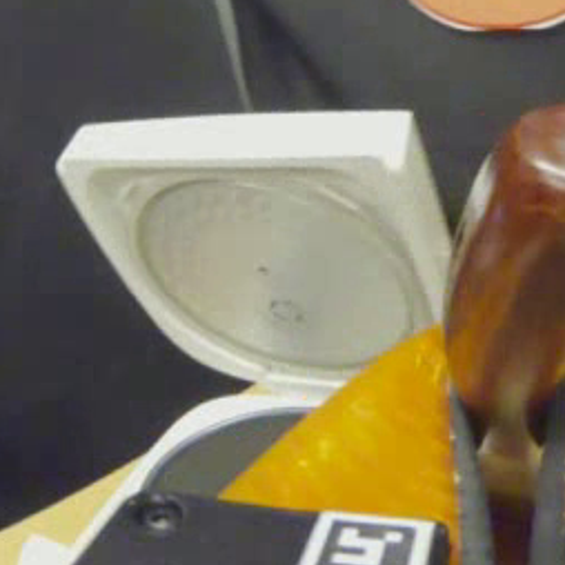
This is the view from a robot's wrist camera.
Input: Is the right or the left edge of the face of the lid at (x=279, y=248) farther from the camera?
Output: Left
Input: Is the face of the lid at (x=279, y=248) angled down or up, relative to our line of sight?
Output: Down
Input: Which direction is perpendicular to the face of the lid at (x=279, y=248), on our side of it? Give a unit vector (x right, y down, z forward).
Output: (-0.36, 0.72, -0.59)
